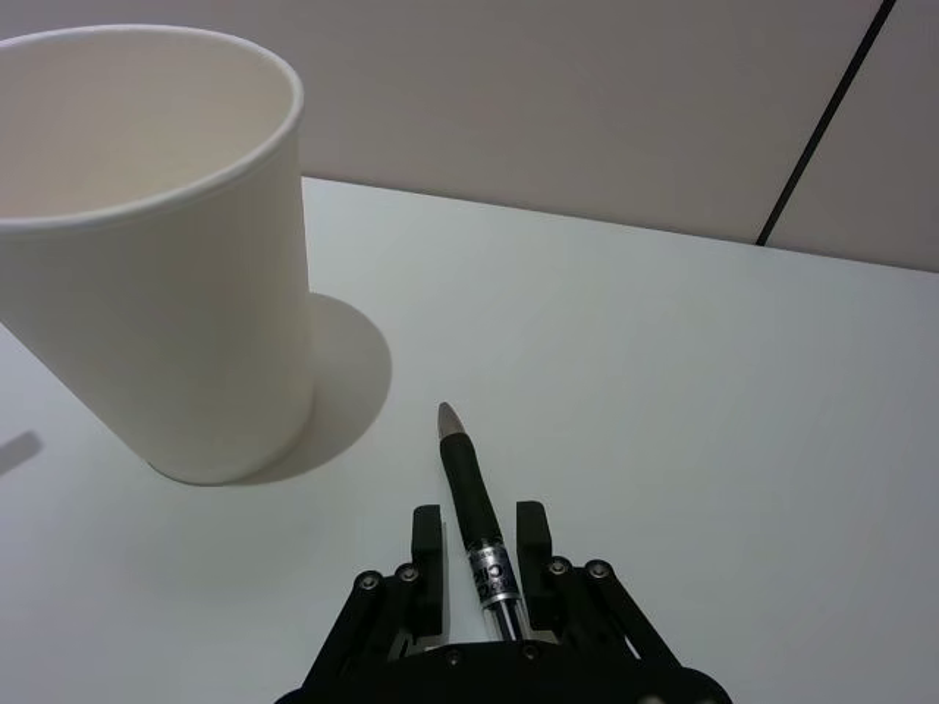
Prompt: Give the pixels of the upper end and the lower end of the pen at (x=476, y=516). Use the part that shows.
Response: (x=444, y=403) and (x=512, y=642)

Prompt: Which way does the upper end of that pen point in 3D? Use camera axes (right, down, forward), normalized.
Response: (-0.25, -0.74, 0.62)

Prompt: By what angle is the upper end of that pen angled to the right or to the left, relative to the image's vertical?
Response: 16° left

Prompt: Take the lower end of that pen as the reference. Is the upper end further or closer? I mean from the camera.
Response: Further

